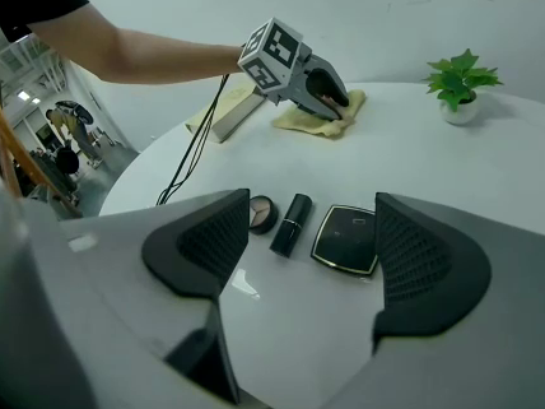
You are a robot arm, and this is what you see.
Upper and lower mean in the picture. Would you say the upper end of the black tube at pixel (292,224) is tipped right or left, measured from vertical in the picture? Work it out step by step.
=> Ends: upper (306,195); lower (278,254)
Result: Right
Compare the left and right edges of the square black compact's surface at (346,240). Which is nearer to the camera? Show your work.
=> Normal (right, down, forward): (-0.41, -0.49, -0.77)
Result: Right
